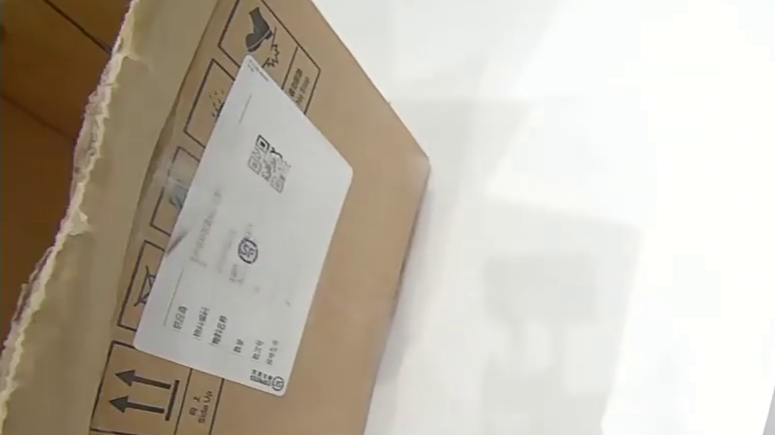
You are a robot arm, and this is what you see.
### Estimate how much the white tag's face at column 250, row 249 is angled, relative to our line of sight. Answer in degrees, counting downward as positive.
3

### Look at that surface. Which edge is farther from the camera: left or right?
The right edge

